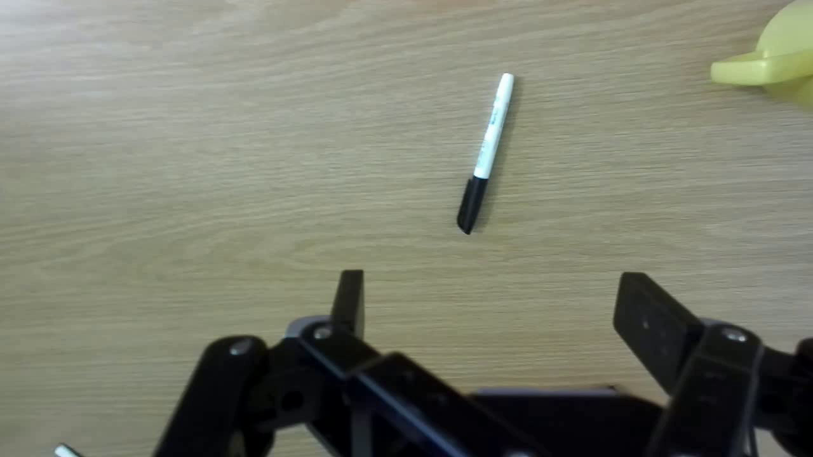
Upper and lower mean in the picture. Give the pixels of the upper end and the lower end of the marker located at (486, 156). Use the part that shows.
(511, 73) and (463, 232)

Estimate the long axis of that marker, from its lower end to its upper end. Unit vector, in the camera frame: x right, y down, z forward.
(0.24, -0.92, -0.30)

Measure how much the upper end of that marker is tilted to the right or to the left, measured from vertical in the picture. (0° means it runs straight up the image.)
17 degrees right.

